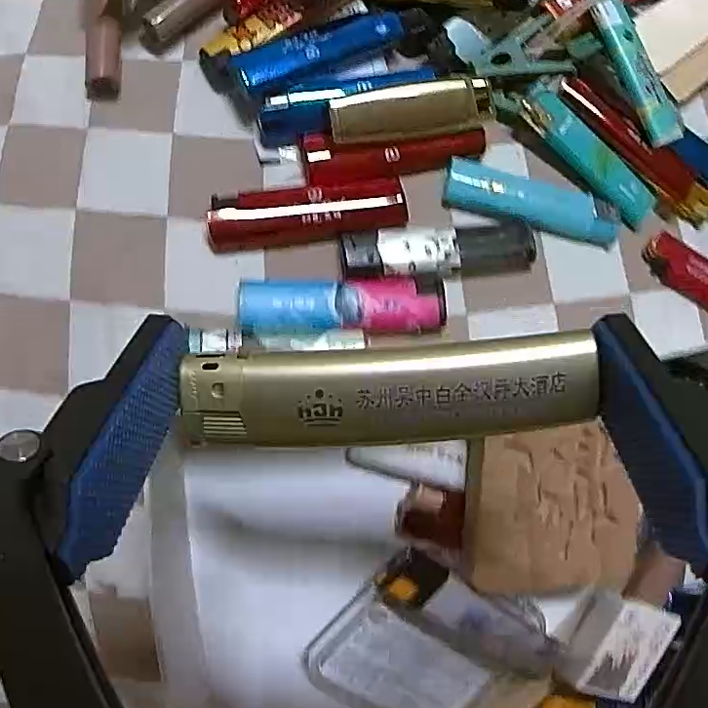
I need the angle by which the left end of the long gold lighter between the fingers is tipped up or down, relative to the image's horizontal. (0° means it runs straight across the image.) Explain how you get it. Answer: Ends: left (178, 406); right (602, 370)
Result: 5° down
